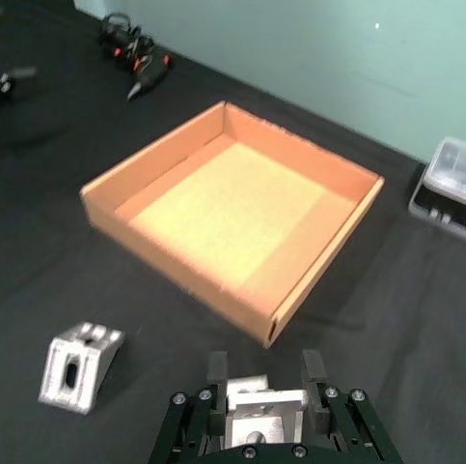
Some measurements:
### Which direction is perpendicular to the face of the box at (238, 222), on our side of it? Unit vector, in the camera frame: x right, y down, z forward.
[0.10, -0.66, -0.74]

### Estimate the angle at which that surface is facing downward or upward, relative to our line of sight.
up by 43 degrees

